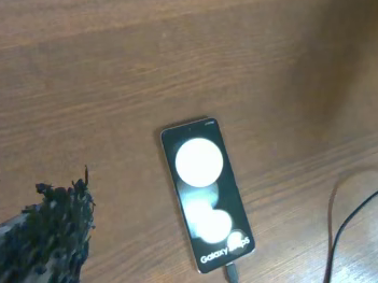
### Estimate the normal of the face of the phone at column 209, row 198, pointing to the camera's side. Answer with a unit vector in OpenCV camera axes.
(0.19, -0.14, -0.97)

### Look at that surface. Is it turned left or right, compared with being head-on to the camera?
right

